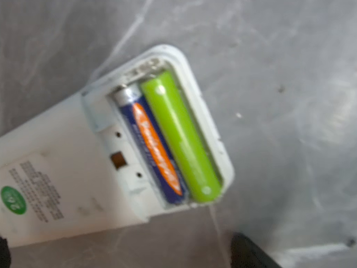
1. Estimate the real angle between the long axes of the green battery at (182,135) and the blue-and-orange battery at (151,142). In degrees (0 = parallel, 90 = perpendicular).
1 degree.
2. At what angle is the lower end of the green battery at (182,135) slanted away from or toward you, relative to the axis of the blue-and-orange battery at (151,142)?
0 degrees.
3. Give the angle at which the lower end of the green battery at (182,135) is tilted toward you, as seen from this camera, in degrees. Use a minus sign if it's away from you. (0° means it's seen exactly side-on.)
-24
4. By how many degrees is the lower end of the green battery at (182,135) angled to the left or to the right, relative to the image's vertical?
Right by 24 degrees.
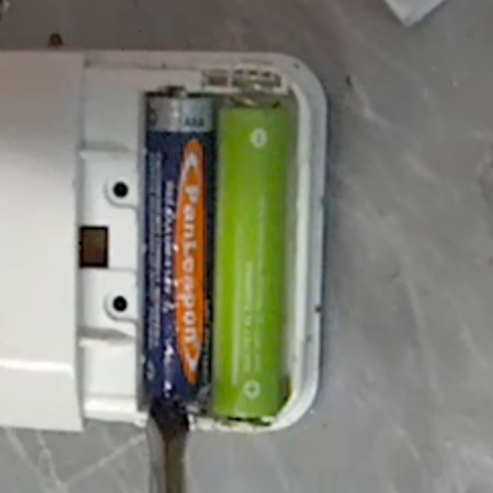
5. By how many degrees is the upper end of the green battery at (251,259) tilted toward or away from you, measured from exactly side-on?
Toward by 3 degrees.
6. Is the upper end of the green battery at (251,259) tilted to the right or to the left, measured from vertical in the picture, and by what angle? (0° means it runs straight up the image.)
Right by 1 degree.
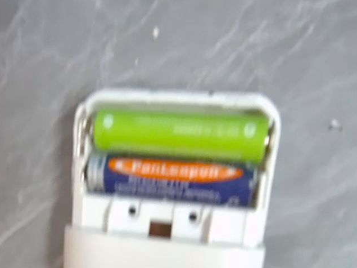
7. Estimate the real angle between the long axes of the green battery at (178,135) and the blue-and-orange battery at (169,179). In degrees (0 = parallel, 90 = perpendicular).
1 degree.
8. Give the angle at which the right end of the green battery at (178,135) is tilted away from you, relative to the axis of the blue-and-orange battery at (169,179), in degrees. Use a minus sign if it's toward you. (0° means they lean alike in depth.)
1
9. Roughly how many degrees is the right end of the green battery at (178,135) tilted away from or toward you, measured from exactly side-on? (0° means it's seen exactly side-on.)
Toward by 6 degrees.
